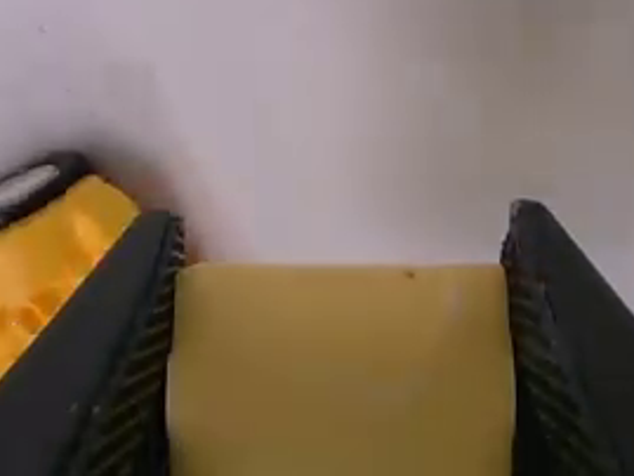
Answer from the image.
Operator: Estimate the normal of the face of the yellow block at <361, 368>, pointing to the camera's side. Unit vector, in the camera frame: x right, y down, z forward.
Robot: [-0.01, -0.29, -0.96]
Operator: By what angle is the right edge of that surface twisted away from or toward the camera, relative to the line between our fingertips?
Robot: 1 degree away
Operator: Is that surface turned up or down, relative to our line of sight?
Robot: up
